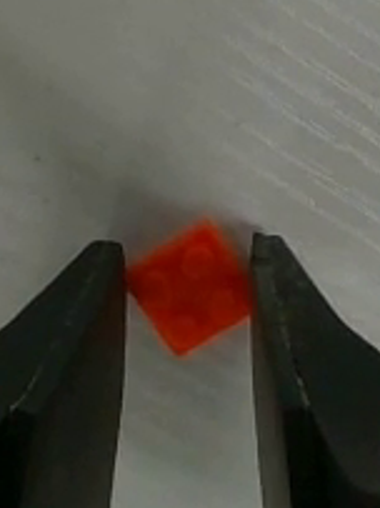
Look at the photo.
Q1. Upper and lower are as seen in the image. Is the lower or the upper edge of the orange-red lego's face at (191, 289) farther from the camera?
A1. lower

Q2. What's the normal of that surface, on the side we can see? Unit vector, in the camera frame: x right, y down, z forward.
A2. [-0.04, 0.34, -0.94]

